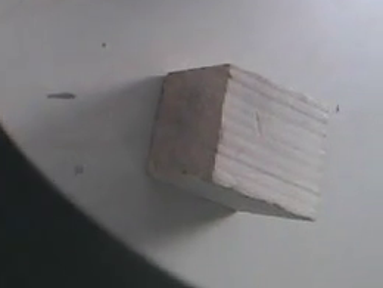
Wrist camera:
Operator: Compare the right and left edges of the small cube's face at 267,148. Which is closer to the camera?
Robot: Left.
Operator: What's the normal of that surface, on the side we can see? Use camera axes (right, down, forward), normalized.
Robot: (0.56, -0.01, -0.83)
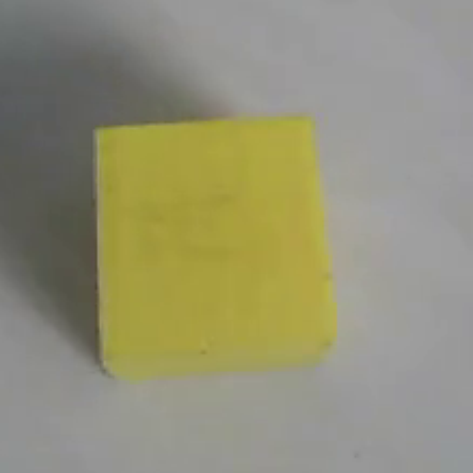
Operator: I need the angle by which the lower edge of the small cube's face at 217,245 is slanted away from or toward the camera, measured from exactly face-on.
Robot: Toward by 10 degrees.
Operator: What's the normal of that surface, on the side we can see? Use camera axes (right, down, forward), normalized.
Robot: (0.01, -0.17, -0.98)
